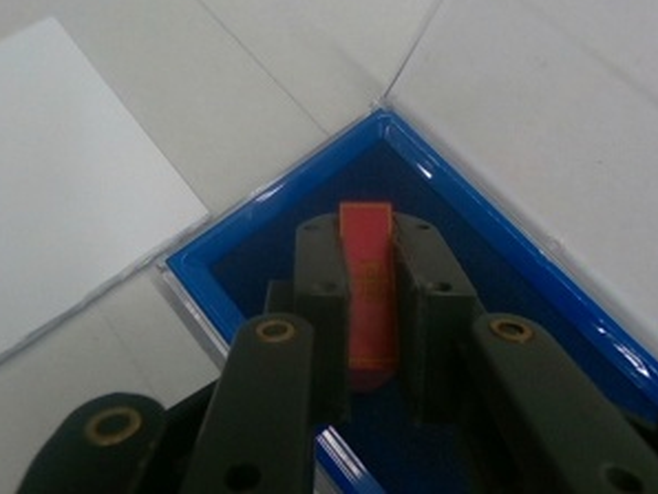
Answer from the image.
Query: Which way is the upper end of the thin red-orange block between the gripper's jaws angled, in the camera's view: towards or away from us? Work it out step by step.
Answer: Ends: upper (366, 202); lower (380, 391)
Axis, lower to upper (right, down, forward): [-0.03, -0.93, 0.37]
Result: Away
